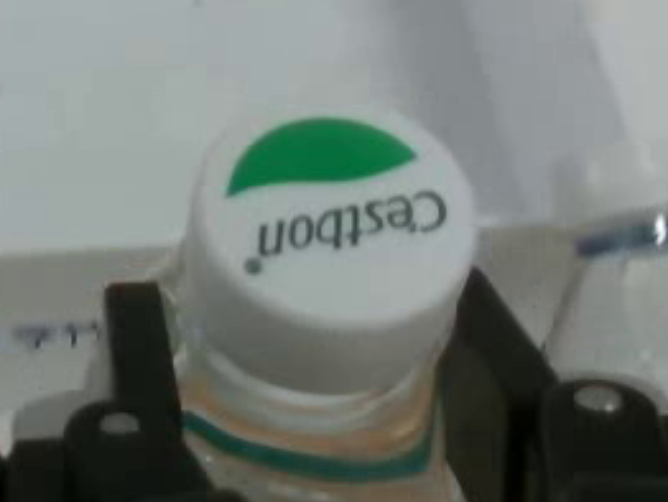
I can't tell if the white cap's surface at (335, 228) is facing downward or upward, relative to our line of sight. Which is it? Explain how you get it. Normal (right, down, forward): [0.06, -0.61, -0.79]
Result: Up.
